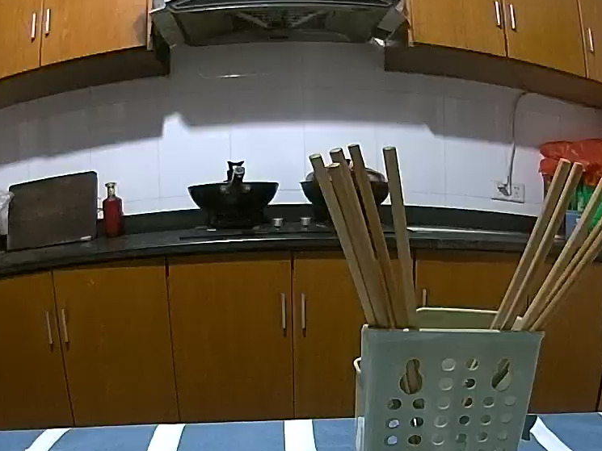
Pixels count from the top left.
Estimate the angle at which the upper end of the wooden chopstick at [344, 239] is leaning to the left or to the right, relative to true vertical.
19° left
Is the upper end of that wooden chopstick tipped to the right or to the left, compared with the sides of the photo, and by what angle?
19° left
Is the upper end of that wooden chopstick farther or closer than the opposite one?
Closer
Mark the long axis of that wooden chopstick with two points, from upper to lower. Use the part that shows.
[314, 154] and [372, 325]
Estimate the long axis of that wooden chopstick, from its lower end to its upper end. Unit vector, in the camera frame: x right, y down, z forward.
[-0.33, -0.86, -0.38]
